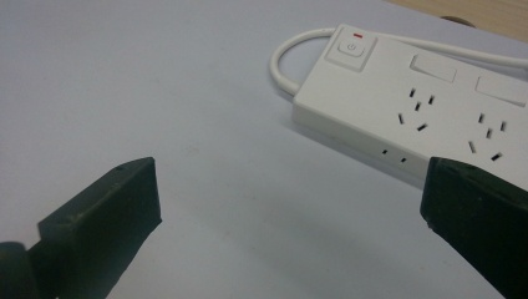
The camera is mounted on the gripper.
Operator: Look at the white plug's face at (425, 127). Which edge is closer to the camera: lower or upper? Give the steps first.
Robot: Normal (right, down, forward): [-0.08, -0.40, -0.91]
Result: The lower edge
